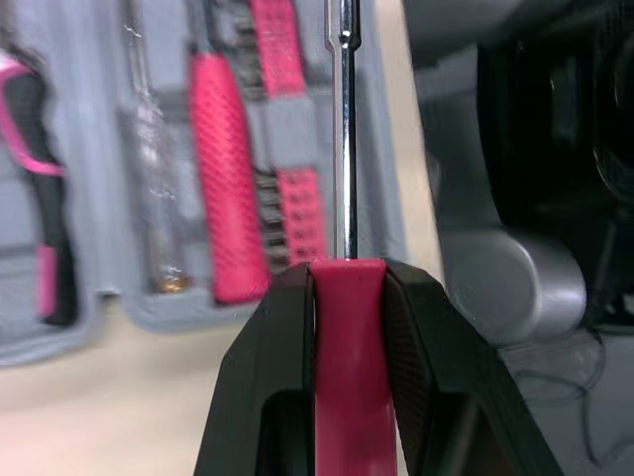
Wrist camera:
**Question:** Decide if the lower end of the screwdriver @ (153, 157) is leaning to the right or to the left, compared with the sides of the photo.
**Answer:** To the right.

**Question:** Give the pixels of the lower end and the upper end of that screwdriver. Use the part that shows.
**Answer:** (174, 292) and (129, 0)

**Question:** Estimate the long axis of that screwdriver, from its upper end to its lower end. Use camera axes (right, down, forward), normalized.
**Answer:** x=0.14, y=0.99, z=0.05

